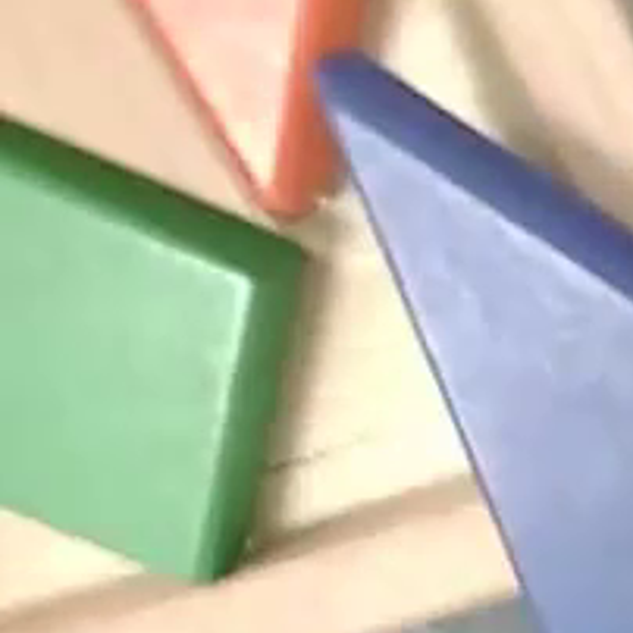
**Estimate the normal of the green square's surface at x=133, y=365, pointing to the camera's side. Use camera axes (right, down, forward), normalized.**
x=-0.46, y=0.34, z=-0.82

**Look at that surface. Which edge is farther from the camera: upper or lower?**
Lower.

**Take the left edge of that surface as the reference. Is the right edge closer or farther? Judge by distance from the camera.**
Closer.

